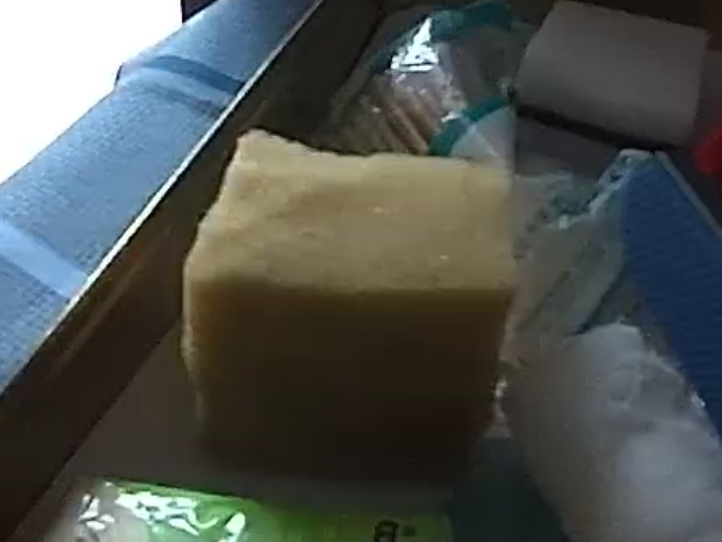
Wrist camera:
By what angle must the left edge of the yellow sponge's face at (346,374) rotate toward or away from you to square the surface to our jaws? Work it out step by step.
Normal (right, down, forward): (0.02, 0.68, -0.74)
Line between the fingertips: (0.99, -0.03, 0.14)
Result: Turn it toward me by 6°
